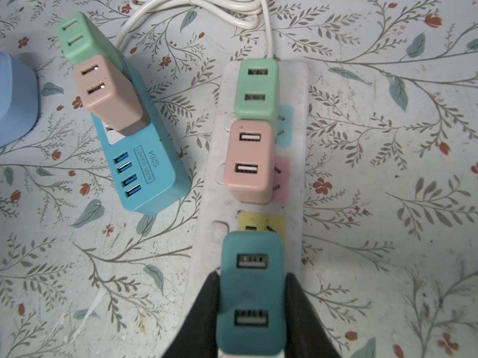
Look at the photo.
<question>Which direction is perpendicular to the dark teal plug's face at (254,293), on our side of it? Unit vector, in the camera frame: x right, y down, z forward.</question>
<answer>[-0.08, -0.28, -0.96]</answer>
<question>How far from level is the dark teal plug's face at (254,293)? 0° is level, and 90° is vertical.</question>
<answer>6 deg.</answer>
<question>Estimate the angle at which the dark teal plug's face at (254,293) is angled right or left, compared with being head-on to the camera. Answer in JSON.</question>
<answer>{"direction": "left", "degrees": 1}</answer>
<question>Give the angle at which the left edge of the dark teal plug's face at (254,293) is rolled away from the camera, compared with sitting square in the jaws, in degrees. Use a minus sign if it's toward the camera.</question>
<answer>2</answer>
